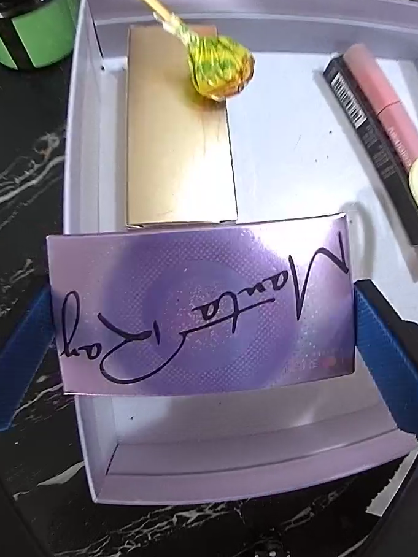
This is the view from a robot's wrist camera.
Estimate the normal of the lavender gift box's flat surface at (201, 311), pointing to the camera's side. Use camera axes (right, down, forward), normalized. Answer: (0.03, 0.10, -0.99)
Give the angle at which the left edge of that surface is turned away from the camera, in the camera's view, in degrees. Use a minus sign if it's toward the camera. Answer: 0
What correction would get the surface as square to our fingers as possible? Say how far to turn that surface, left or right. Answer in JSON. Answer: {"turn": "right", "degrees": 1}
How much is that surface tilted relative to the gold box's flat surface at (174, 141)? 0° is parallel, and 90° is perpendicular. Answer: 9°
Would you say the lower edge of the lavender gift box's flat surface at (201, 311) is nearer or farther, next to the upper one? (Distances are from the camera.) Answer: farther
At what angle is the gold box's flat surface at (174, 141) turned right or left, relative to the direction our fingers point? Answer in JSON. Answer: {"direction": "right", "degrees": 4}
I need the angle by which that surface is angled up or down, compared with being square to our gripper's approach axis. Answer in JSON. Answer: {"direction": "up", "degrees": 34}
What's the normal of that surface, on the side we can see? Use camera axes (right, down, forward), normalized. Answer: (0.09, -0.05, -0.99)
